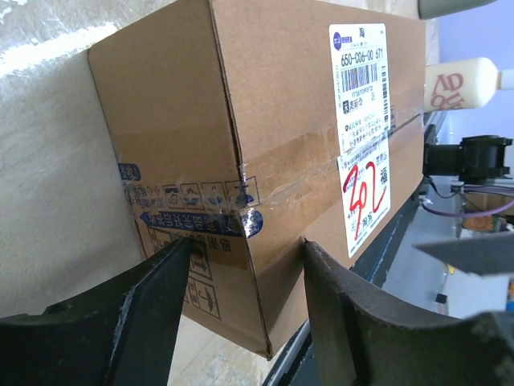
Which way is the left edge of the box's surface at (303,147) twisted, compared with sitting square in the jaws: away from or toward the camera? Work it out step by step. Normal (right, down, forward): x=0.75, y=0.09, z=-0.65
Line between the fingertips: x=1.00, y=0.00, z=0.00
Result: Toward the camera
